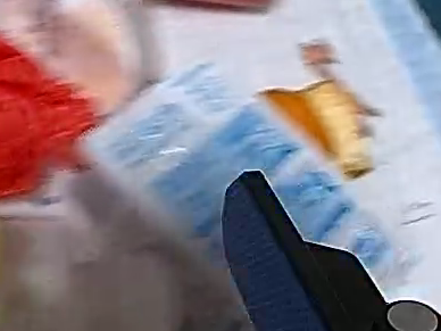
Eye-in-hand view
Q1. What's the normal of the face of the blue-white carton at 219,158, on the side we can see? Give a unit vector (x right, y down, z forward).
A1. [0.34, -0.45, -0.82]

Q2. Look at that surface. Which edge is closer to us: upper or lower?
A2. Lower

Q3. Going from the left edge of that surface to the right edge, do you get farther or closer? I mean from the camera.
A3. Farther

